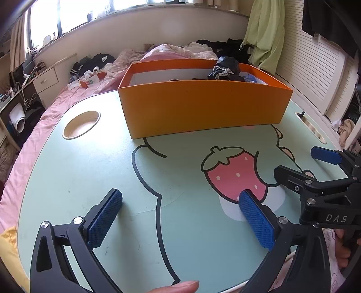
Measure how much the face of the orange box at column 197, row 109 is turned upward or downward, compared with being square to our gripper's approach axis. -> Downward by 33°
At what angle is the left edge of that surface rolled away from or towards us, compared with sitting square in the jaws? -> Towards us by 10°
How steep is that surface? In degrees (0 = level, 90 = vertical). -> 89°
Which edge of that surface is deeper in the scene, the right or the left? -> The right edge
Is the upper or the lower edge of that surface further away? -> The lower edge
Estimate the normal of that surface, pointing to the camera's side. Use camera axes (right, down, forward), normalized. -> (0.19, 0.71, -0.68)
